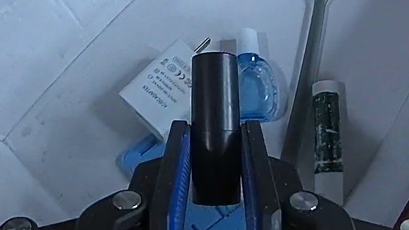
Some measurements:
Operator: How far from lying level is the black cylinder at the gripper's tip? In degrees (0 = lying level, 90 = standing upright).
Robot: 10 degrees
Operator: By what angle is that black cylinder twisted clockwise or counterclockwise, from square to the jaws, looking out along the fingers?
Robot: 0 degrees
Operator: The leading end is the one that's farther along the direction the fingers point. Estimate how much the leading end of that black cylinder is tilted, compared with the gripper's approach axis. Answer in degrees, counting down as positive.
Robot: -59
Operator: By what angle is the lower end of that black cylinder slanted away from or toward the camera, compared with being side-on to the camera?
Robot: 2 degrees toward the camera
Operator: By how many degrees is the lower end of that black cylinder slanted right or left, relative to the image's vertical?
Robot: 0 degrees
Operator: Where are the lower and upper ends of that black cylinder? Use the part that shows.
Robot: column 216, row 205 and column 216, row 52
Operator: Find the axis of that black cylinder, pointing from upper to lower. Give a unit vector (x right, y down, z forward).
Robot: [0.00, 1.00, -0.07]
